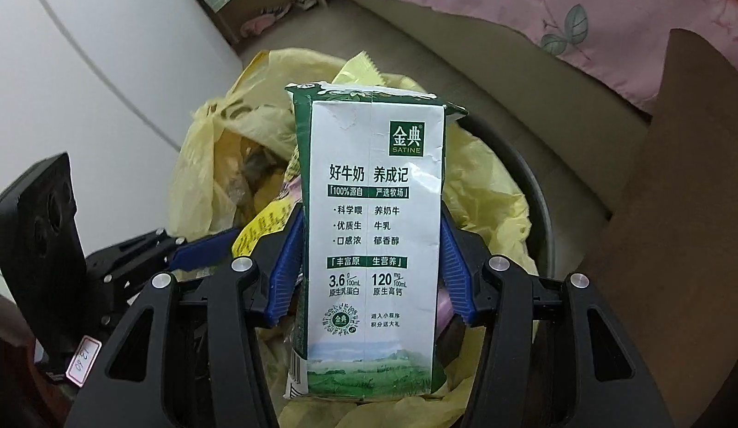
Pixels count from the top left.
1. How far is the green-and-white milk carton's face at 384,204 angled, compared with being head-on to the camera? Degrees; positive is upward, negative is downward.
0
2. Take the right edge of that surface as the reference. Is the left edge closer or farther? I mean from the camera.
Closer
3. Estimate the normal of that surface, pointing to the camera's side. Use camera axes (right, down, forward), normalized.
[0.12, 0.03, -0.99]
